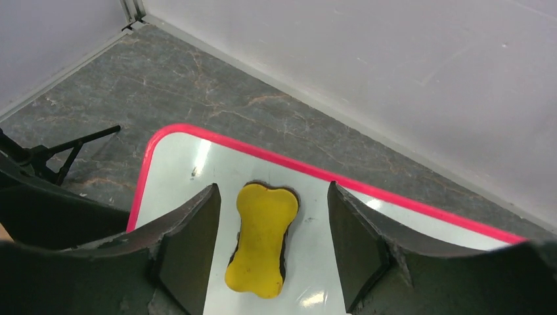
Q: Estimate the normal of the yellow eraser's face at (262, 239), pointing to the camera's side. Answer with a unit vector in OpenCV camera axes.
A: x=-0.08, y=0.00, z=-1.00
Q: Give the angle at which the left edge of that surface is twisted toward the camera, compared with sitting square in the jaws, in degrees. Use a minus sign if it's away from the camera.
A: -5
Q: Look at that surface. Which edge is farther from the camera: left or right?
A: Left.
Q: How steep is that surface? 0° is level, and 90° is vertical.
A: 32 degrees.
